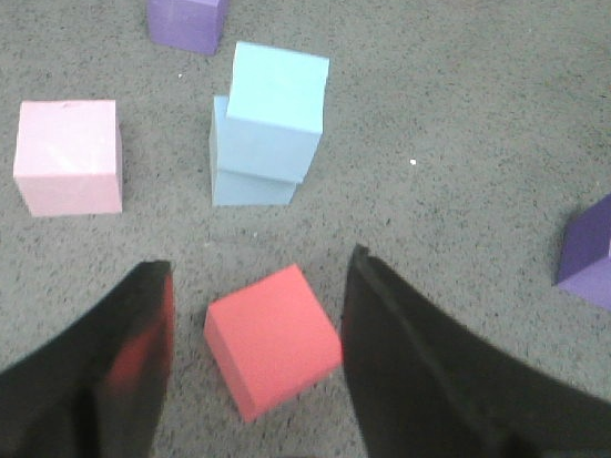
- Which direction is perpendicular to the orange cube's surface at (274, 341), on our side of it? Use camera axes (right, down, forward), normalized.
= x=0.22, y=-0.42, z=-0.88
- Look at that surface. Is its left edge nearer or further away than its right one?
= Nearer
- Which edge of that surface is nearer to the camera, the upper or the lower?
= The lower edge
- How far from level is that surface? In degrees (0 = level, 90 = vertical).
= 1 deg
